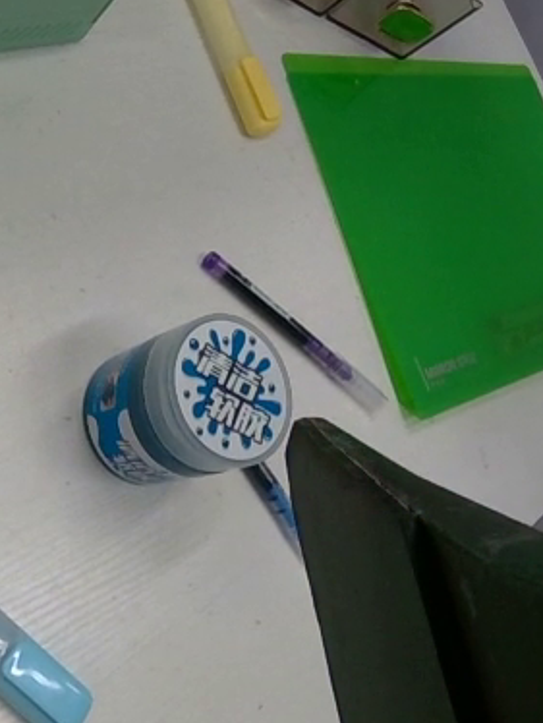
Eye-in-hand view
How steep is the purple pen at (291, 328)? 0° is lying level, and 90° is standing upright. 2°.
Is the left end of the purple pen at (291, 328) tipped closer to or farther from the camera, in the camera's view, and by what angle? 28° closer.
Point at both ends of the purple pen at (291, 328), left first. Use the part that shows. (206, 254) and (379, 405)
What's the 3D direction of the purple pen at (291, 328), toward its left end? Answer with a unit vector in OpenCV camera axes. [-0.67, -0.57, -0.47]
